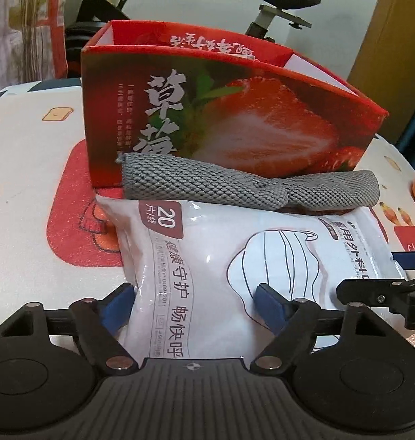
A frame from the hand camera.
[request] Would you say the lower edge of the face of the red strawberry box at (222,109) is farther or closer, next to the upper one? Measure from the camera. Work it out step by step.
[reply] Normal (right, down, forward): (0.23, 0.76, -0.61)
Result: Farther
